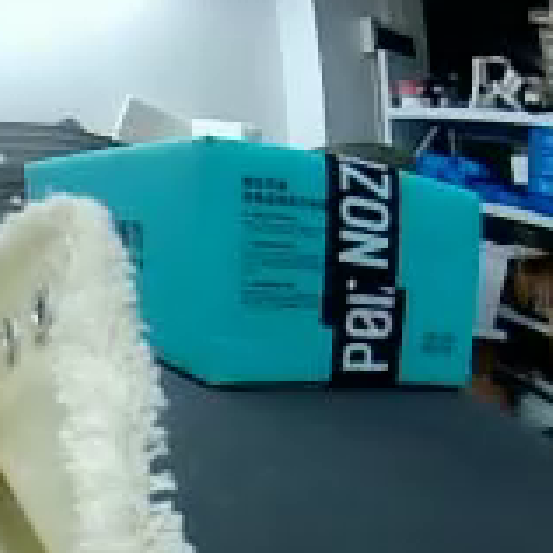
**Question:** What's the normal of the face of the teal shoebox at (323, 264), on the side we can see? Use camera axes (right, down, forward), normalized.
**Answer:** [0.55, 0.13, -0.82]

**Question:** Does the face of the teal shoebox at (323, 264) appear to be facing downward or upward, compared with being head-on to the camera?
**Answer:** down

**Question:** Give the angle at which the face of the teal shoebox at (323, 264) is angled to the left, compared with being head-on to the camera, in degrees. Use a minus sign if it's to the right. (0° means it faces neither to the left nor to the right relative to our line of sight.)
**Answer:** -37

